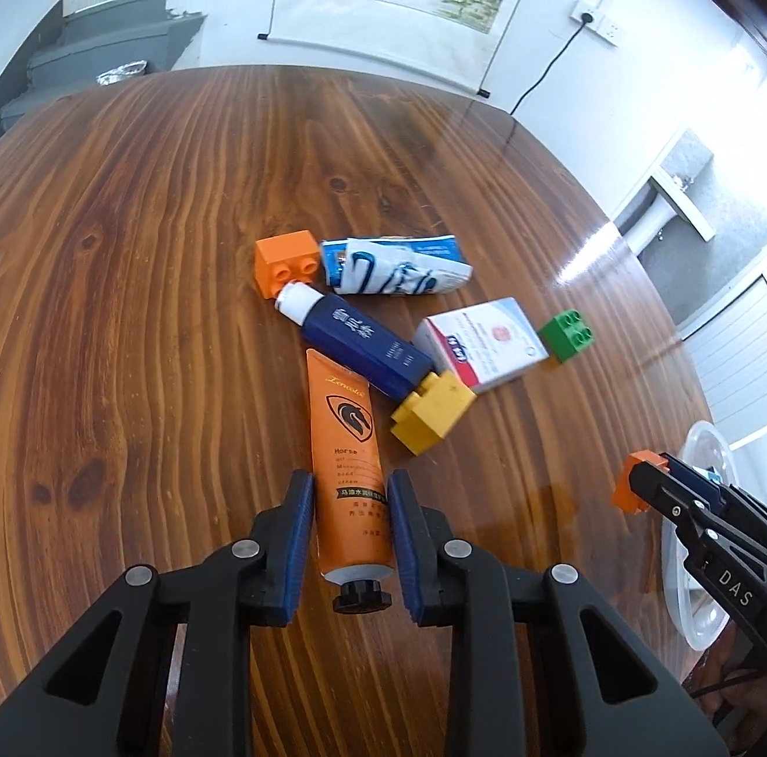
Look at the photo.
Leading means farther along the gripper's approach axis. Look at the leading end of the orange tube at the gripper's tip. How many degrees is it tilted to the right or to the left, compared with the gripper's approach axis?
To the left by 6 deg.
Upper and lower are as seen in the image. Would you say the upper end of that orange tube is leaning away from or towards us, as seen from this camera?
Away from us.
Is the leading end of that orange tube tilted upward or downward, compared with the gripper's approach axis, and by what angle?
Upward by 35 deg.
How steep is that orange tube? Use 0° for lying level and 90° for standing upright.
16 deg.
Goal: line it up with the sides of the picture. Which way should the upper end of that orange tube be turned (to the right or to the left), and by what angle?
Turn it to the right by 6 deg.
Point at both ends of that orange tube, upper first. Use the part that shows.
(333, 346) and (363, 612)
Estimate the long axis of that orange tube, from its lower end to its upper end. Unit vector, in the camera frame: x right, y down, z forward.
[-0.16, -0.74, 0.65]
